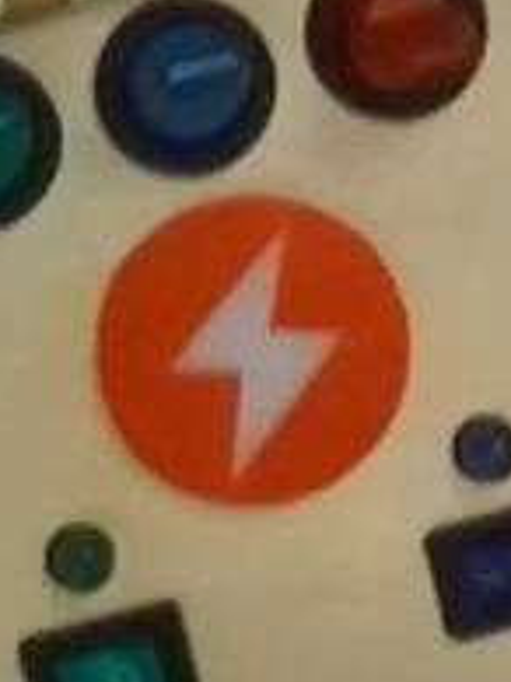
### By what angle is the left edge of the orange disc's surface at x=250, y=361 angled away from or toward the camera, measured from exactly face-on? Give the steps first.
Normal (right, down, forward): [0.17, 0.13, -0.98]
Result: 10° toward the camera.

